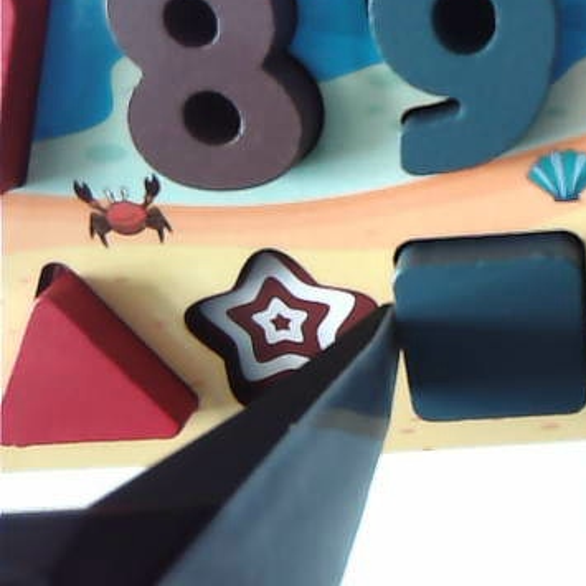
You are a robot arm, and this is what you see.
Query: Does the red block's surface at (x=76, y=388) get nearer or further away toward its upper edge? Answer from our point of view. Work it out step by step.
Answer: Normal (right, down, forward): (-0.26, 0.48, -0.84)
Result: nearer
